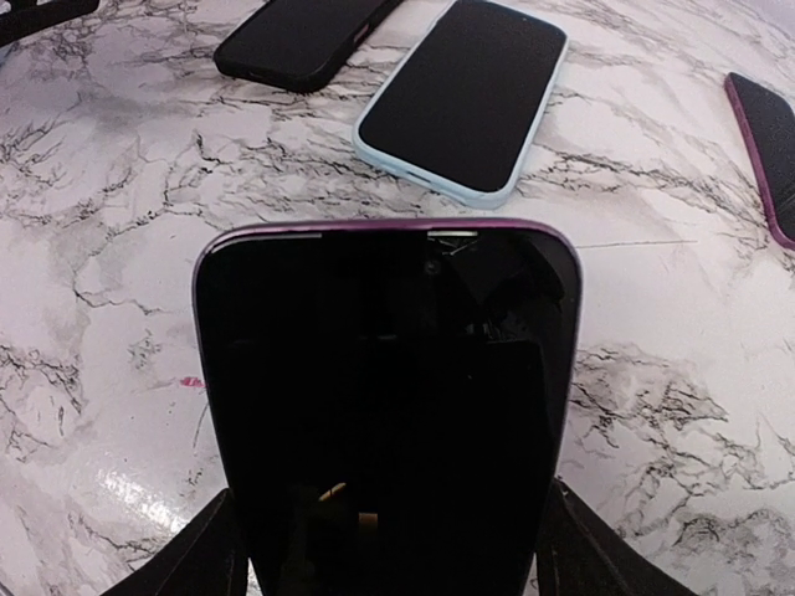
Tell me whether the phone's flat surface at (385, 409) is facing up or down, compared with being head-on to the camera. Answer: down
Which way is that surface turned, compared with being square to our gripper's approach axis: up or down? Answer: up
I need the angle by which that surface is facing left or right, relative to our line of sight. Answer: 1 degree right
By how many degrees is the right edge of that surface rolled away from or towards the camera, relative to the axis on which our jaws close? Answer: 1 degree away
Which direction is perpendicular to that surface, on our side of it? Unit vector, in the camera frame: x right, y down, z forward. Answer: x=0.05, y=0.25, z=-0.97
